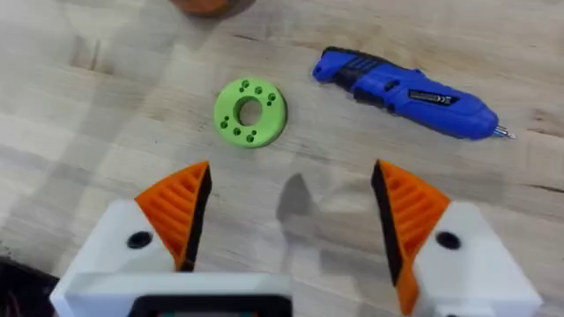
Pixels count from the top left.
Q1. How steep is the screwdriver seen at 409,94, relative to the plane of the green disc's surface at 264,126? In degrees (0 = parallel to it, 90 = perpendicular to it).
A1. 3 degrees.

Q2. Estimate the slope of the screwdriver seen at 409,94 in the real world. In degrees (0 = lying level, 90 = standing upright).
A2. 2 degrees.

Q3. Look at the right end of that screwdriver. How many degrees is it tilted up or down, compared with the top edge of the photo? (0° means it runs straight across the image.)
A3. Down by 23 degrees.

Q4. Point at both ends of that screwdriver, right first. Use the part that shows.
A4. 513,138 and 319,55

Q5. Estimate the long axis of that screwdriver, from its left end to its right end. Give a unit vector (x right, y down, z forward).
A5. (0.86, 0.46, -0.24)

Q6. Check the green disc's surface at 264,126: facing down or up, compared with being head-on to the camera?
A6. Up.

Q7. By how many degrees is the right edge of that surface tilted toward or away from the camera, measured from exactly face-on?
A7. Toward the camera by 14 degrees.

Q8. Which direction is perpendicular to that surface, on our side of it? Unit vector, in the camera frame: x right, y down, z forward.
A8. (-0.19, -0.08, -0.98)

